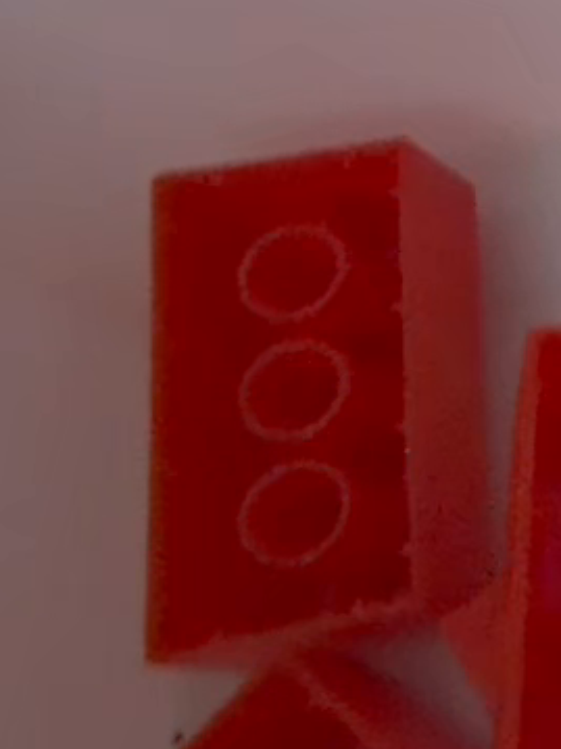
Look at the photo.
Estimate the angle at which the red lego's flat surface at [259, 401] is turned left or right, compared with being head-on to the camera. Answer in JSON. {"direction": "left", "degrees": 28}
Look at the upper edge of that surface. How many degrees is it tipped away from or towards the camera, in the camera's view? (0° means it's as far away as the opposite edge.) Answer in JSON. {"direction": "away", "degrees": 13}
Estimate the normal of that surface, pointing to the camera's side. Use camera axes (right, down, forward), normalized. x=-0.46, y=-0.21, z=-0.86
